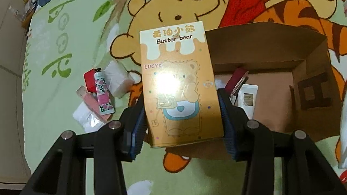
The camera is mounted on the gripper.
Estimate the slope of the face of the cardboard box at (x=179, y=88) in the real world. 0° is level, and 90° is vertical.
8 deg
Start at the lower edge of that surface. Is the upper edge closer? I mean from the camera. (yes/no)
no
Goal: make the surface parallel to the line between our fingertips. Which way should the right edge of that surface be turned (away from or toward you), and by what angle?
turn it 5 deg away from me
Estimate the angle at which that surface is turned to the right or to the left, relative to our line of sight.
6 deg left
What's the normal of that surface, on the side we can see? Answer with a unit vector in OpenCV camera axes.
[-0.14, -0.10, -0.99]
